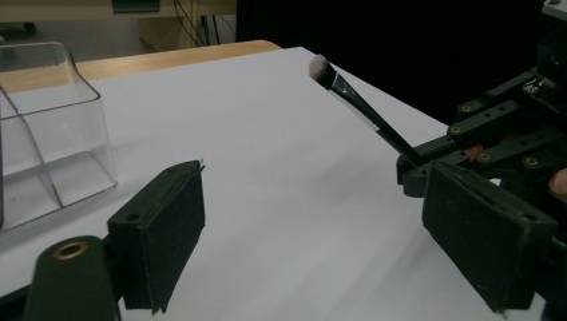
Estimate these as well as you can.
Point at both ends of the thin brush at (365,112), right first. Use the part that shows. (422,164) and (310,61)
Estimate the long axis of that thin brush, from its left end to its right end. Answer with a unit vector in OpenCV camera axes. (0.69, 0.37, 0.62)
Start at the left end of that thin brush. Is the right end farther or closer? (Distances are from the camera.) farther
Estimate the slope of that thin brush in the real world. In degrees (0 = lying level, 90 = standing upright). 32 deg
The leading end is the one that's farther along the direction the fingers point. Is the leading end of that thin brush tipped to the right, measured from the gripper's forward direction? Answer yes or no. yes
